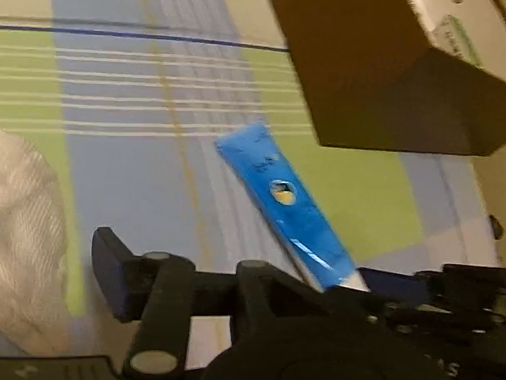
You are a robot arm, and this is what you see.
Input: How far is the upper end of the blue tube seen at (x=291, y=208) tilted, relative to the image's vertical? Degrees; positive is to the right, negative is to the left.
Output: -33
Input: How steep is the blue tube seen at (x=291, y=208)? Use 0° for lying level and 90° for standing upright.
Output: 12 deg
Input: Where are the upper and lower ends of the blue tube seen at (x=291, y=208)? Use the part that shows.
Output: (x=234, y=125) and (x=342, y=293)
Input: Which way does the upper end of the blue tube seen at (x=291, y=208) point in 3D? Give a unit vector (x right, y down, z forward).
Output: x=-0.56, y=-0.80, z=0.21
